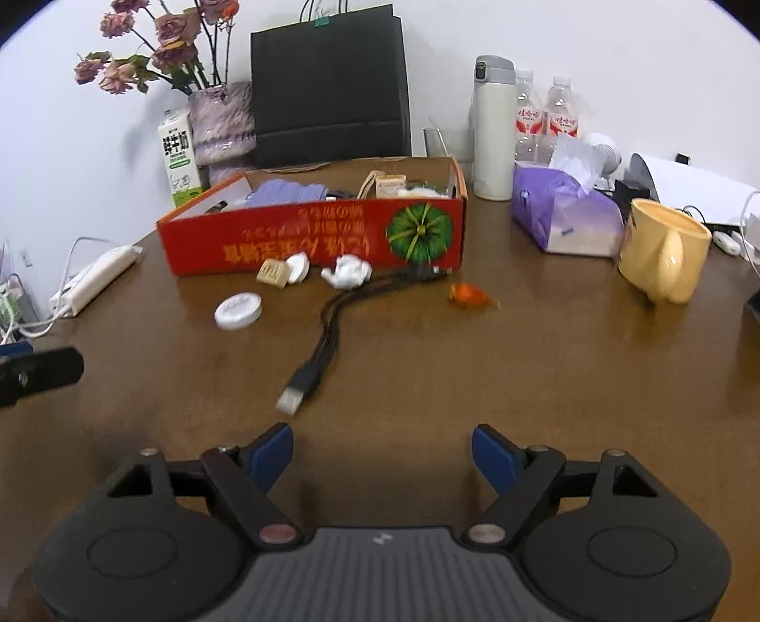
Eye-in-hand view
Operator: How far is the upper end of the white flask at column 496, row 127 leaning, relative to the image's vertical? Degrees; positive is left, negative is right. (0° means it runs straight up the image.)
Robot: -1
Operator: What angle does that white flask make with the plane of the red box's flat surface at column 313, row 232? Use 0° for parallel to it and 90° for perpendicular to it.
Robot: 2 degrees.
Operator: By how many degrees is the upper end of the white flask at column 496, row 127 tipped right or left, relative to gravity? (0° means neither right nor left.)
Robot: 0 degrees.
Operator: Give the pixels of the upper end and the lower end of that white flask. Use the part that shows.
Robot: column 496, row 56 and column 493, row 200
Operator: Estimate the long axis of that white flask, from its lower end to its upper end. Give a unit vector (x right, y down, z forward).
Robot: x=-0.07, y=-0.81, z=-0.58
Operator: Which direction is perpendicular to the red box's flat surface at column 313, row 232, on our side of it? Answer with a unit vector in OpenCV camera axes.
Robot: x=-0.14, y=0.60, z=-0.79
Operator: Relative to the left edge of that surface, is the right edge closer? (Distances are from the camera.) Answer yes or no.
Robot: Yes.
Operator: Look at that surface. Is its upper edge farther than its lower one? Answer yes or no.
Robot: No.
